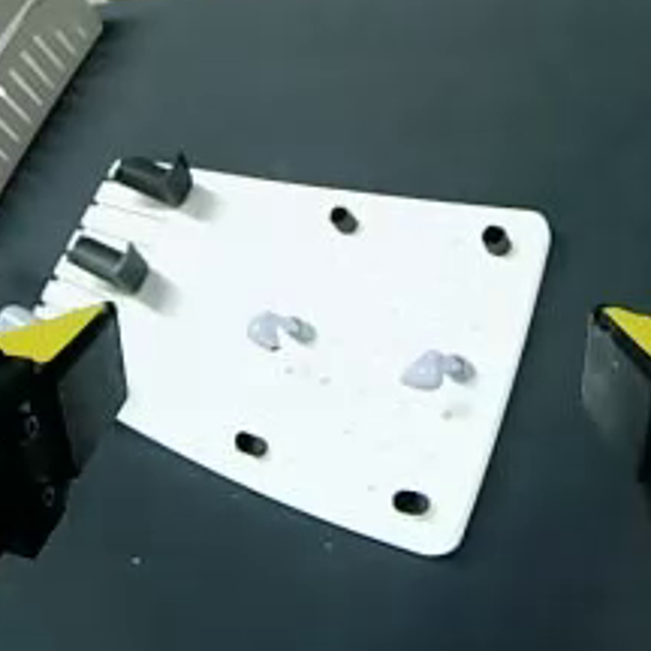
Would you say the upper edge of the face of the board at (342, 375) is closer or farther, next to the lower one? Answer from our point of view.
Farther
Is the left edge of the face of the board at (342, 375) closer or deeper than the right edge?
Deeper
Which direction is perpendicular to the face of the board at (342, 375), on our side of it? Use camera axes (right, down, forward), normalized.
(-0.43, -0.33, -0.84)
